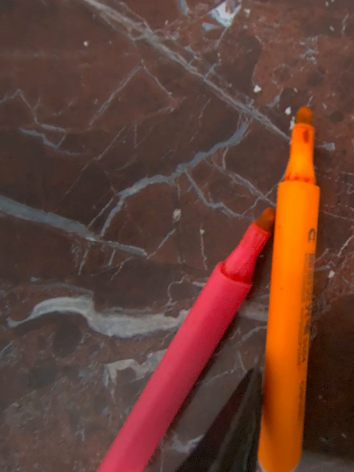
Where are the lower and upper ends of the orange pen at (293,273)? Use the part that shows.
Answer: (280,471) and (304,107)
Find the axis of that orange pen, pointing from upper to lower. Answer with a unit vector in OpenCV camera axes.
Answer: x=-0.08, y=1.00, z=-0.01
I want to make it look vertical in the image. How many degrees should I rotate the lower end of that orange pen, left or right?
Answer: turn it 4 deg right
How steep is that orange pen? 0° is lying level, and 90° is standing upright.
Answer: 4 deg
